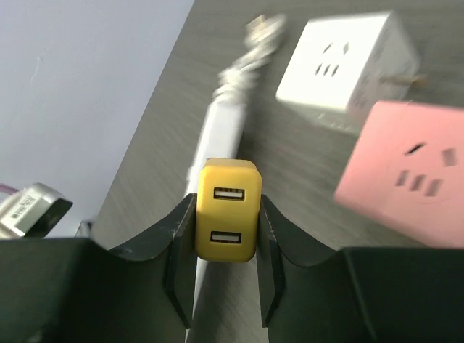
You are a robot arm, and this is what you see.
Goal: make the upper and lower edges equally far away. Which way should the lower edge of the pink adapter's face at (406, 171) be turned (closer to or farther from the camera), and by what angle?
Turn it farther from the camera by 15 degrees
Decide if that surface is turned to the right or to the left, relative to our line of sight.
To the left
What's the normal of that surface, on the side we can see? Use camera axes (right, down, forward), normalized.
[-0.73, -0.25, -0.63]
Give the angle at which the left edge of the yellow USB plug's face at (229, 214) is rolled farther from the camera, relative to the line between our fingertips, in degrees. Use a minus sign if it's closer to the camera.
2
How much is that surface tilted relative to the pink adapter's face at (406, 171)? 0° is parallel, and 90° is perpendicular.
52 degrees
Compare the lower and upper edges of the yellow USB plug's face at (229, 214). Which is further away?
The lower edge
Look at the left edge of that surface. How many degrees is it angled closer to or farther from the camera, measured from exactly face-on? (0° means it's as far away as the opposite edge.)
Farther from the camera by 3 degrees
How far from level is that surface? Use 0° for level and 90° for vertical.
50 degrees
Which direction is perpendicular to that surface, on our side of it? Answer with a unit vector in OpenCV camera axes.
[-0.04, 0.13, -0.99]
